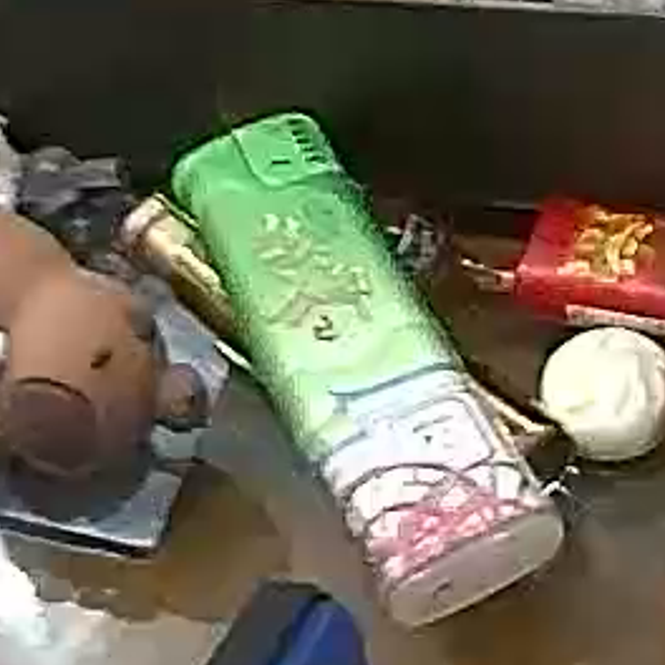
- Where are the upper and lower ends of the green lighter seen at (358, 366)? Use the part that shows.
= (230, 126) and (495, 601)
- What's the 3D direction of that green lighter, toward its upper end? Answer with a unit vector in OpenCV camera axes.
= x=-0.36, y=-0.66, z=0.66
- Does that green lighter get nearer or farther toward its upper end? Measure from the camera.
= Farther.
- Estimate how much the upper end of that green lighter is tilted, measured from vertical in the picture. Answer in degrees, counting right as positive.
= -29
